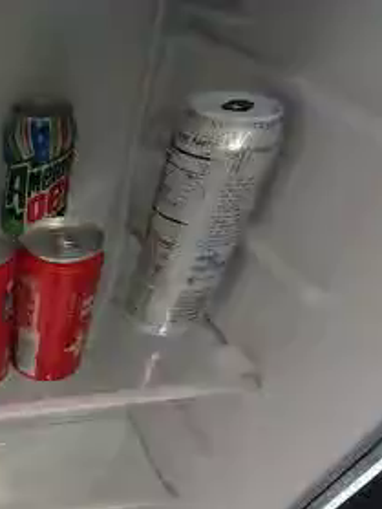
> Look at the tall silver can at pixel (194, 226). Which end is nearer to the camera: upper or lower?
the upper end
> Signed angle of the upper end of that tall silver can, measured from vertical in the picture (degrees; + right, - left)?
19
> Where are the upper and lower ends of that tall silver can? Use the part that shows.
(240, 91) and (157, 335)
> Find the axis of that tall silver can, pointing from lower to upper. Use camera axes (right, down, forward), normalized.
(0.23, -0.87, -0.44)
